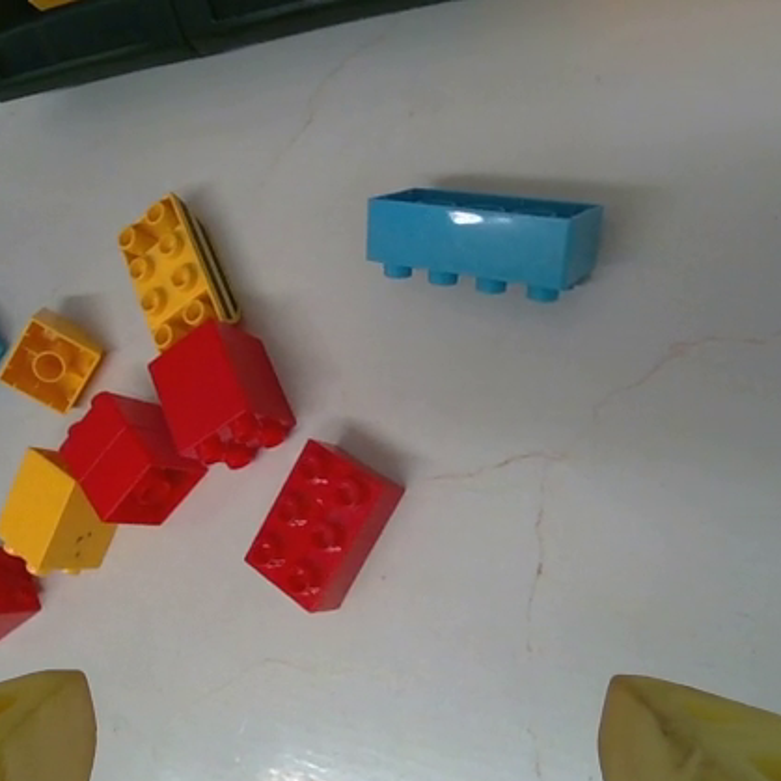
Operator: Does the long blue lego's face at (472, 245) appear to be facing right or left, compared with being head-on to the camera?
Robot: left
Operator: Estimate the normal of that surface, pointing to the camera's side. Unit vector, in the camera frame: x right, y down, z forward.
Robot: x=-0.50, y=0.28, z=-0.82
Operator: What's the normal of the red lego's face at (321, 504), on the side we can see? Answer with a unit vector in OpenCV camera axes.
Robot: x=-0.40, y=-0.19, z=-0.90
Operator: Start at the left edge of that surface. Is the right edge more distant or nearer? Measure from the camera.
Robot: nearer
